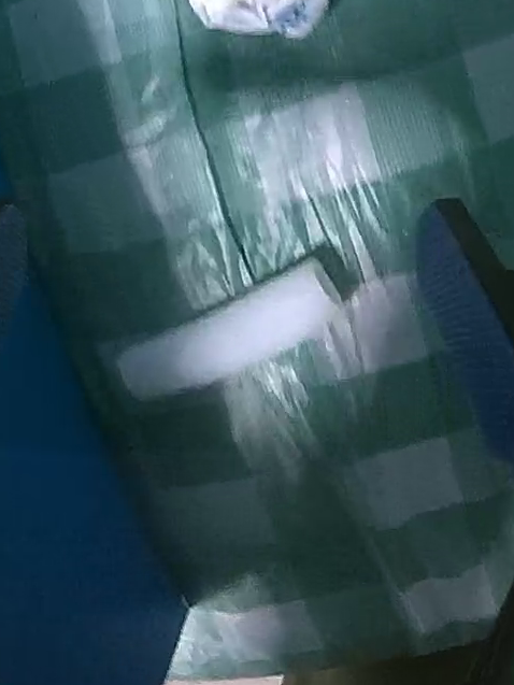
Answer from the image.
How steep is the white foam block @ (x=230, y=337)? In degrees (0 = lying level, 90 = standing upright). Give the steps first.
Ends: right (x=333, y=285); left (x=124, y=384)
Axis, left to right (right, down, forward): (0.87, -0.43, -0.22)
Up: (-0.10, 0.32, -0.94)
Result: 1 degree
